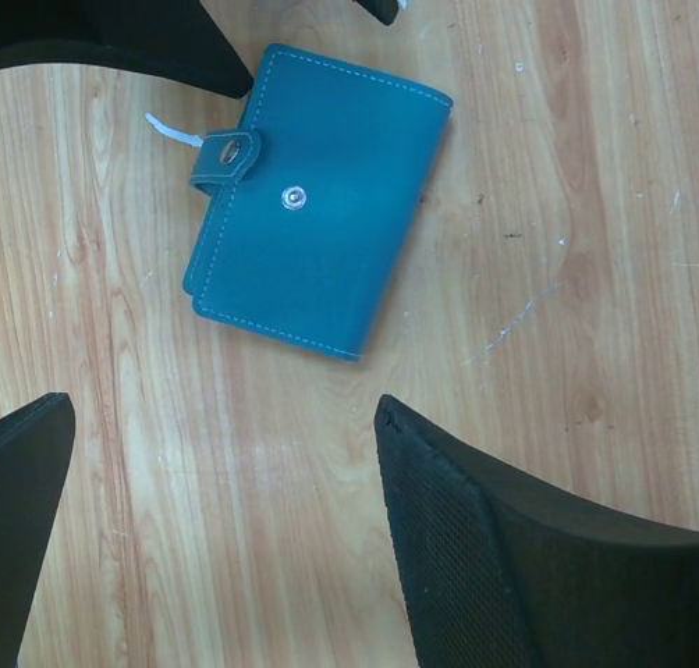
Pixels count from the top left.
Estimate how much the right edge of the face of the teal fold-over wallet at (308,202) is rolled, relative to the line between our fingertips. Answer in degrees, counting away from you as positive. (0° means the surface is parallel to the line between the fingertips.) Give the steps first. Normal (right, down, forward): x=0.12, y=0.04, z=-0.99
Line between the fingertips: x=0.98, y=0.00, z=0.17
Result: -3
